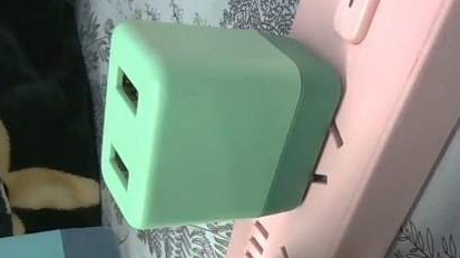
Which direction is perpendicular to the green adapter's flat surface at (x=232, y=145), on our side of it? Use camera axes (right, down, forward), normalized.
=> x=0.43, y=0.48, z=-0.76
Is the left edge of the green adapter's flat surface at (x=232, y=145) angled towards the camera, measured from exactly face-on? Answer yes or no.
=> Yes
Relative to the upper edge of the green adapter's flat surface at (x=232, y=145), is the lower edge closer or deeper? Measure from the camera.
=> Deeper
